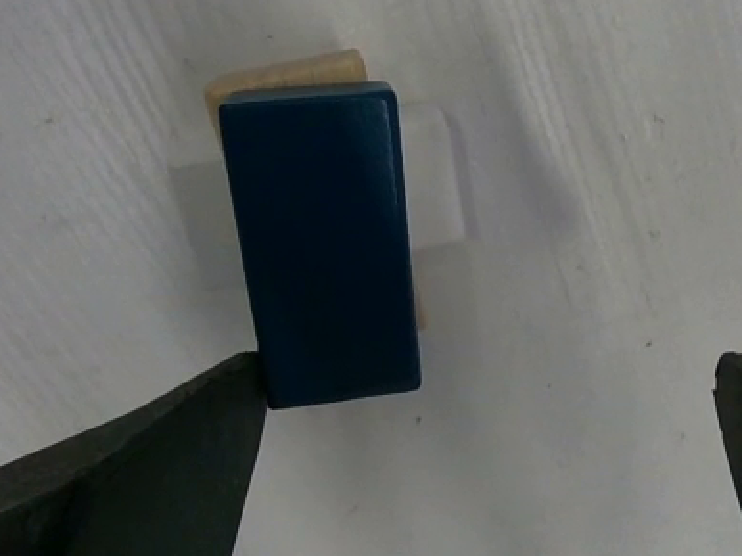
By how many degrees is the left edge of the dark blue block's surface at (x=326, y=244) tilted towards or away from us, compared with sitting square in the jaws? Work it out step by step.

Normal (right, down, forward): [0.03, 0.39, -0.92]
Line between the fingertips: [0.98, 0.00, -0.18]
Result: 11° towards

